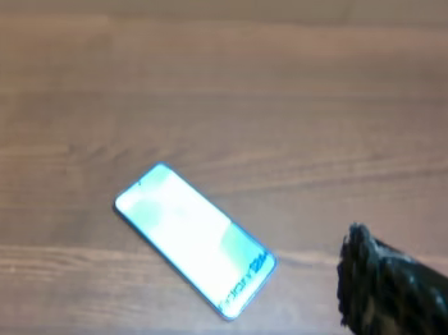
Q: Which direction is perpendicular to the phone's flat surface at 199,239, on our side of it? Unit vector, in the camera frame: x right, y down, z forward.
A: [0.15, -0.53, -0.83]
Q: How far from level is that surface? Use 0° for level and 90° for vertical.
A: 1 deg.
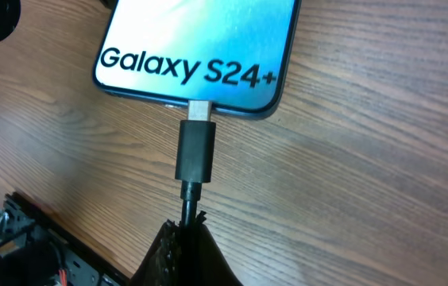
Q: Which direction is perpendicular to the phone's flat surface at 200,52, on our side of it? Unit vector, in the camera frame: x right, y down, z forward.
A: [-0.12, -0.16, -0.98]
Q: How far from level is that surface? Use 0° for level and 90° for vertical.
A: 19 deg.
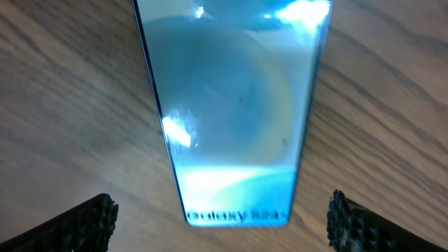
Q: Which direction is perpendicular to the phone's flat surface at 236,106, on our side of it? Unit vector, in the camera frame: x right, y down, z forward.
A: [-0.04, 0.56, -0.83]
